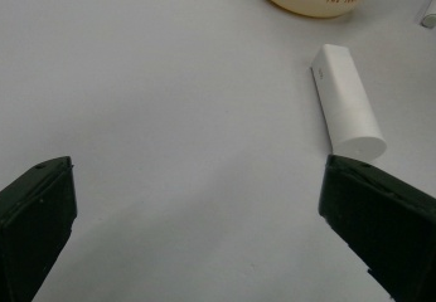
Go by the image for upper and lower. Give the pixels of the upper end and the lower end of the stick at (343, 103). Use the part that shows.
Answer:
(325, 44) and (361, 163)
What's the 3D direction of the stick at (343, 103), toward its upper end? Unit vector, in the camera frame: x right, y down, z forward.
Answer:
(0.05, -0.80, 0.59)
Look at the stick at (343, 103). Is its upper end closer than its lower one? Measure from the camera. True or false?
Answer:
false
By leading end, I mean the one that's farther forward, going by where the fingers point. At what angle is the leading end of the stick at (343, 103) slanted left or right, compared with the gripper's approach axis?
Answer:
11° right
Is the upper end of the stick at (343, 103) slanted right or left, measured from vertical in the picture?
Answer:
left
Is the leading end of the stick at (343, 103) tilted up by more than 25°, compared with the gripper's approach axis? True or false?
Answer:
true
